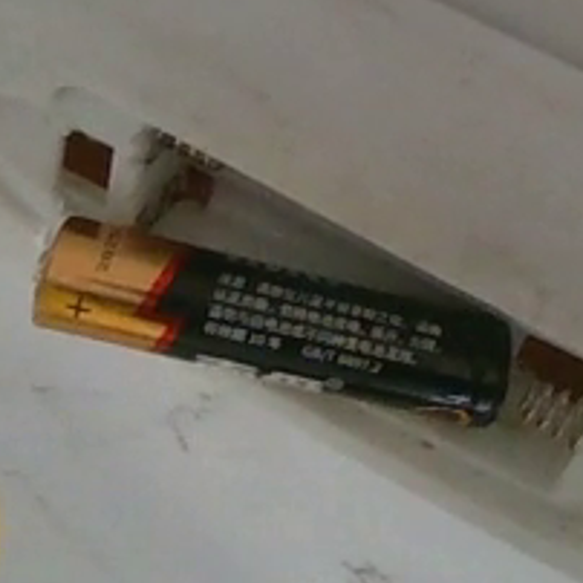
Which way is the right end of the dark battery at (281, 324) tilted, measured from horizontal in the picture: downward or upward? Downward.
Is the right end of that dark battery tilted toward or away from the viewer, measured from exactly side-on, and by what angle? 0°.
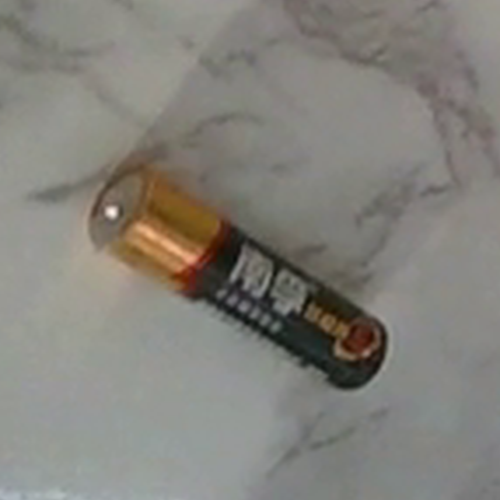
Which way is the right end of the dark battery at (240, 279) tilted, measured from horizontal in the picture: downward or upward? Downward.
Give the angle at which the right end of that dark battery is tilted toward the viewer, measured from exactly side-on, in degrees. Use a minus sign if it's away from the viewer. -32
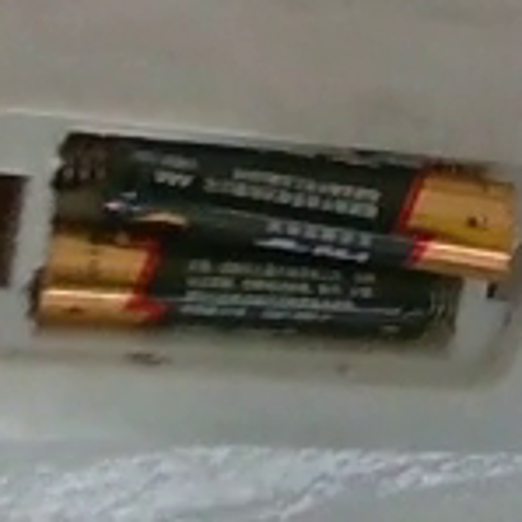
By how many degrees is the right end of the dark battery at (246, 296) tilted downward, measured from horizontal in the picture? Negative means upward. 5
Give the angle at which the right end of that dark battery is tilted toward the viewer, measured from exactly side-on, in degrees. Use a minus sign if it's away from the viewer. -16
